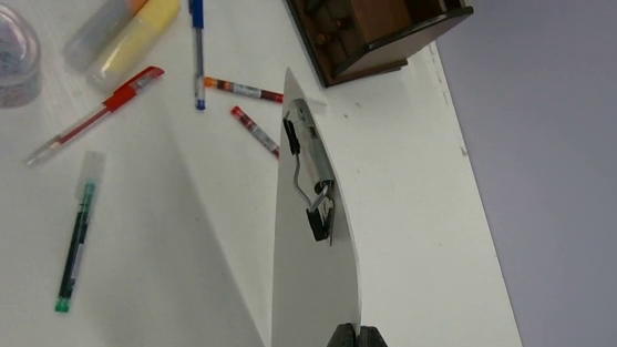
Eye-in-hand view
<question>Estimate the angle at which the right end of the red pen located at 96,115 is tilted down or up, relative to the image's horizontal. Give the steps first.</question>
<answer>Ends: right 161,68; left 27,164
Result: 36 degrees up</answer>
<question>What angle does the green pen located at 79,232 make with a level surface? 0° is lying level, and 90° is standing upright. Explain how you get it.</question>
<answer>Ends: upper 97,152; lower 62,313
Axis, lower to upper (right, down, forward): x=0.12, y=-0.92, z=0.38
Up: x=0.48, y=-0.24, z=-0.84
Result: 2 degrees</answer>
